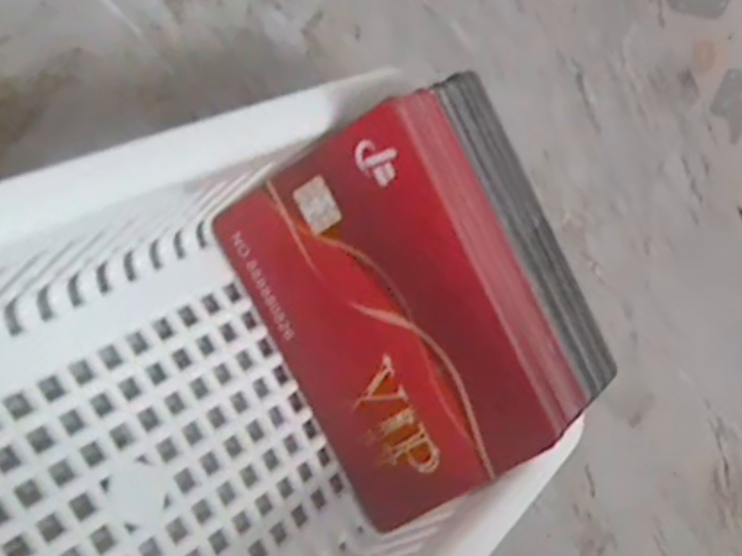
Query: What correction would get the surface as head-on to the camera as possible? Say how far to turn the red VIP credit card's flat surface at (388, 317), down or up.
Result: turn it 12 degrees up
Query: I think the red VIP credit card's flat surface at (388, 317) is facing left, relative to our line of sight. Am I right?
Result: yes
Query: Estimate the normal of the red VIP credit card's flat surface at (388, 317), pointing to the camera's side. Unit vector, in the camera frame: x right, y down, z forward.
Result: (-0.28, 0.17, -0.94)
